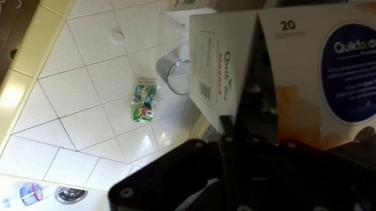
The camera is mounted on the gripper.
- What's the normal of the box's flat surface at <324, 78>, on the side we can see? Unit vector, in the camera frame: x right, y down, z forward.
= (0.14, 0.09, -0.99)
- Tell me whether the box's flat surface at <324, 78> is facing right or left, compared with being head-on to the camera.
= Right
